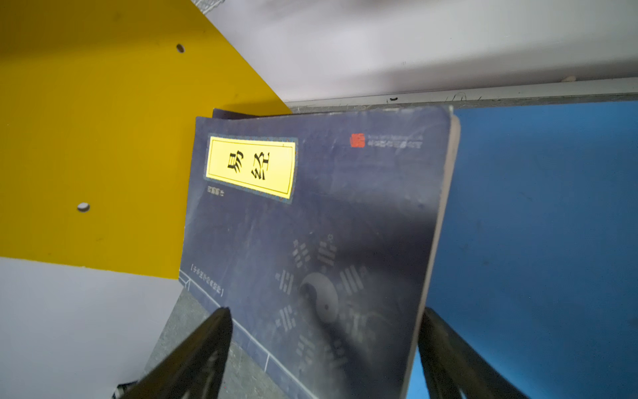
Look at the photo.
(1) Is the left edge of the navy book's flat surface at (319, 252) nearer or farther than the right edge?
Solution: farther
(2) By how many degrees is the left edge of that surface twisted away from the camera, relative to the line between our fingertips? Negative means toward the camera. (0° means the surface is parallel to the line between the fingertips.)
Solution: 37
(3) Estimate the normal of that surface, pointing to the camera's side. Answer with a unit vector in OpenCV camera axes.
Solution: [-0.60, -0.10, -0.79]
